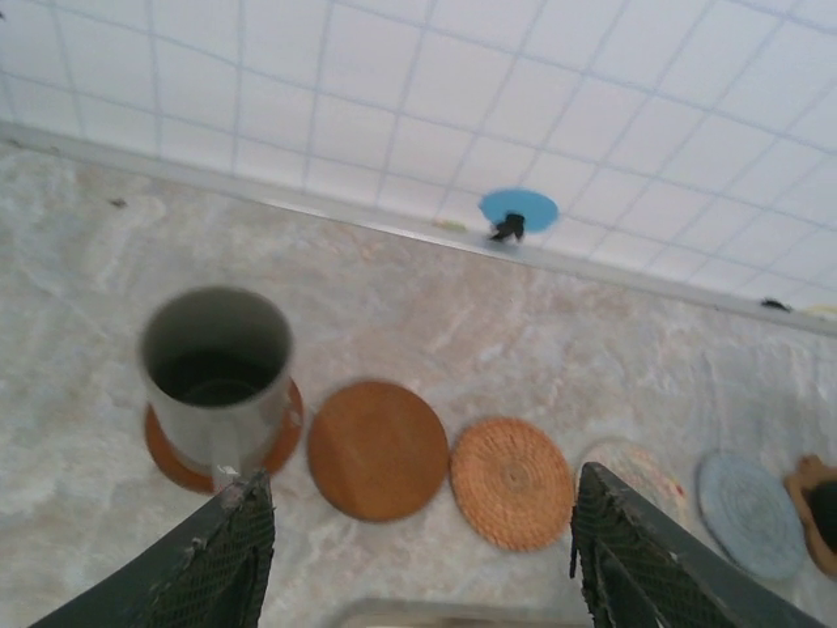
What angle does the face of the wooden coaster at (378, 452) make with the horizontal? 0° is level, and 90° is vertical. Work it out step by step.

Normal (right, down, forward): (0.27, -0.56, -0.78)
Up: (0.27, -0.56, -0.78)
Result: 0°.

